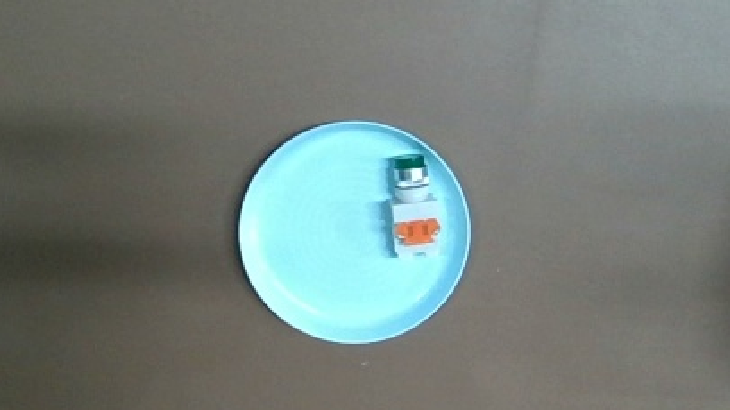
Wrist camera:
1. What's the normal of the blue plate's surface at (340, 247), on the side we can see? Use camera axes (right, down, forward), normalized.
x=0.04, y=0.23, z=-0.97
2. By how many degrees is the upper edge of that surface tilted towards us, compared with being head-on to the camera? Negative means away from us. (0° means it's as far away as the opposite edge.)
17
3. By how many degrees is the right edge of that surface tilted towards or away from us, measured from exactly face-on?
0 deg.
